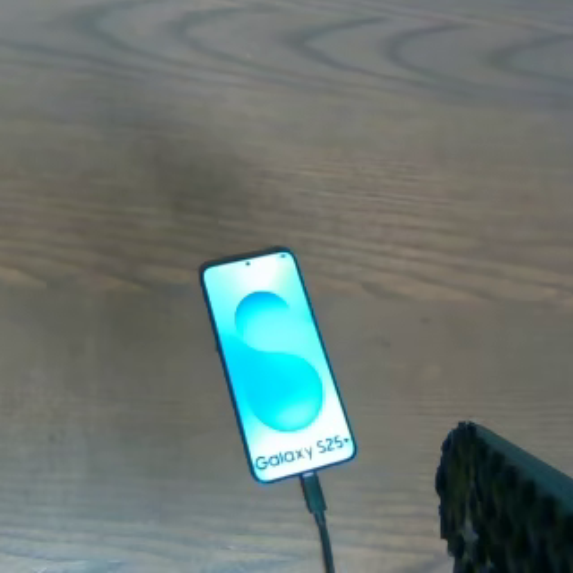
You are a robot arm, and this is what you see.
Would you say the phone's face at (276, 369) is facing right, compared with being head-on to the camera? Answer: Yes.
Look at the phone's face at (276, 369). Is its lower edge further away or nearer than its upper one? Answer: Nearer.
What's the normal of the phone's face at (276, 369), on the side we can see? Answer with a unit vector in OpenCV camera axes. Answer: [0.21, -0.31, -0.93]
